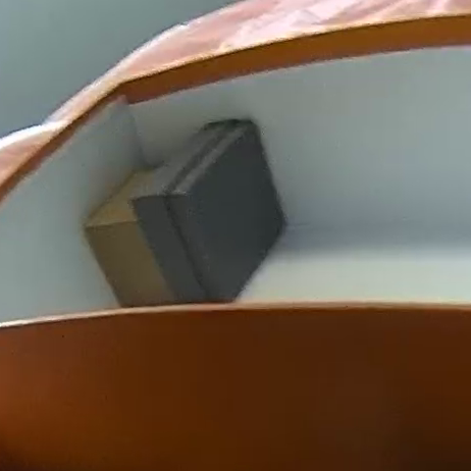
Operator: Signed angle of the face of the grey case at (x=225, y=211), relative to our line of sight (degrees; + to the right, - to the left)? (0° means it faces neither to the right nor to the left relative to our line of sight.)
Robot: 51
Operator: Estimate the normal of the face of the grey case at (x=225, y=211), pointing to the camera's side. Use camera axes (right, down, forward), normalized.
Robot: [0.79, -0.01, -0.61]
